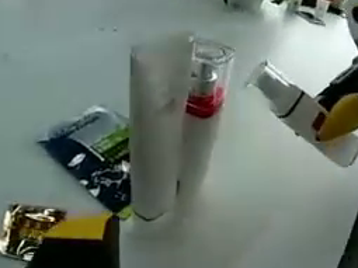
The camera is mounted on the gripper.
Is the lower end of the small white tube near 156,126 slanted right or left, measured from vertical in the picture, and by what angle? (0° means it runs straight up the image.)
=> 5 deg left
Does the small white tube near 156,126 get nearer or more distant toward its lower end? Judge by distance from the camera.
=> More distant
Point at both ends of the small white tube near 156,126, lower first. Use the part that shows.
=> 151,220 and 167,31
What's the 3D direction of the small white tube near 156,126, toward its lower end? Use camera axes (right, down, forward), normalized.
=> (-0.11, 0.81, 0.57)
